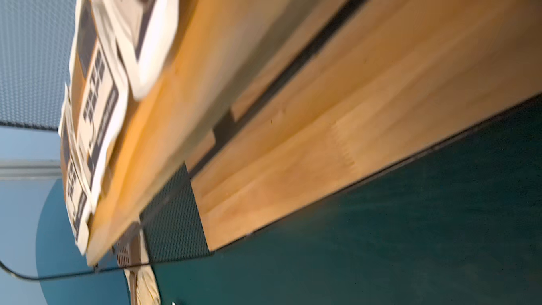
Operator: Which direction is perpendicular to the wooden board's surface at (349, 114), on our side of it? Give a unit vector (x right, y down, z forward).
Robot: (-0.62, -0.04, -0.78)
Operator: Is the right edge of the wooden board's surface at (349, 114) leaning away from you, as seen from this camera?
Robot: no
